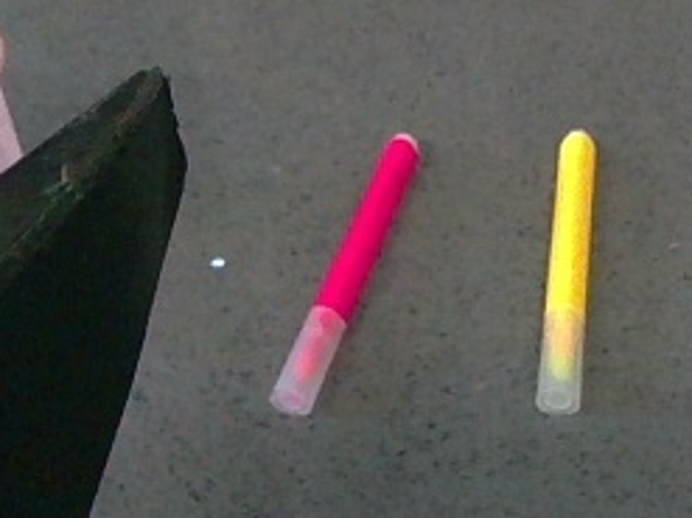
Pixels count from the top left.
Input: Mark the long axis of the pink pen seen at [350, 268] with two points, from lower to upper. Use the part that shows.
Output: [285, 413] and [410, 135]
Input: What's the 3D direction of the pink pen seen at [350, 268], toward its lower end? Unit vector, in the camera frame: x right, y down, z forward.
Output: (-0.33, 0.73, -0.60)
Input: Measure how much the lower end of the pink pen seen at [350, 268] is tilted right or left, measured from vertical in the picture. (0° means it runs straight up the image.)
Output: left by 24 degrees
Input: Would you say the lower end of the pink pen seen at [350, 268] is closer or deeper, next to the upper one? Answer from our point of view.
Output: closer
